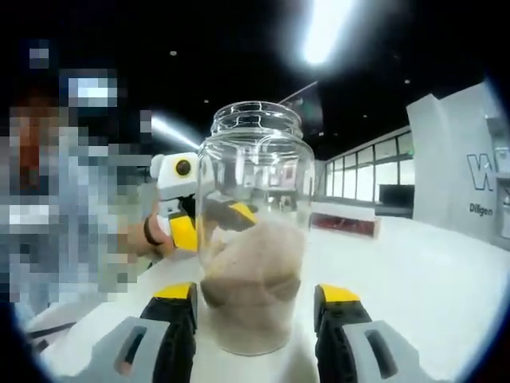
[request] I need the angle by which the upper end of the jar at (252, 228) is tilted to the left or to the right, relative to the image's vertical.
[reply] 3° right.
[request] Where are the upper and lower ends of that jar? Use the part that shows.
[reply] (260, 101) and (245, 354)
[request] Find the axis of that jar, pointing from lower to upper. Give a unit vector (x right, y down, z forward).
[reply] x=0.06, y=-1.00, z=0.02
